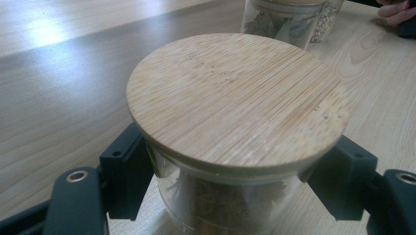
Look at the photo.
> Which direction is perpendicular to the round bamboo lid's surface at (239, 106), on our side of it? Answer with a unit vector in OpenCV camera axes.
x=0.01, y=-0.70, z=-0.71
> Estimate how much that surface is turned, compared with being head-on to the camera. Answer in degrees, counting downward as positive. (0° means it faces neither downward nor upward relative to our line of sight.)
-48
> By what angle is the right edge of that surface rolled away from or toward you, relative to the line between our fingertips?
0°
